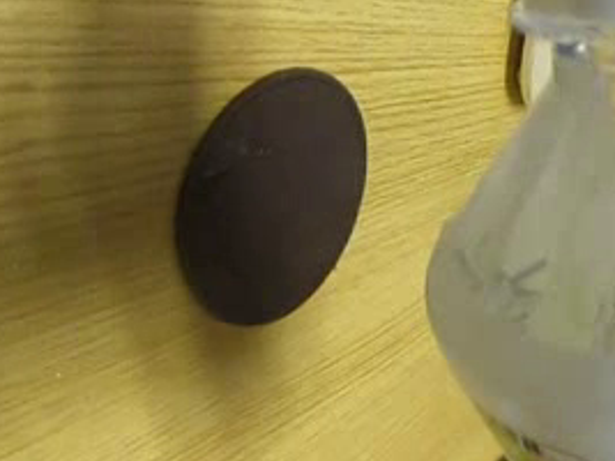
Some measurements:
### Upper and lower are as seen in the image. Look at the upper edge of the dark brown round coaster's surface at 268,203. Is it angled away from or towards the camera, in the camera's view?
Towards

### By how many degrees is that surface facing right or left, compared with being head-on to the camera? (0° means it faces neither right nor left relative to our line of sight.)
45 deg right

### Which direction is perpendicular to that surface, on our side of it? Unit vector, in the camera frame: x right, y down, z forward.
x=0.71, y=0.31, z=-0.63

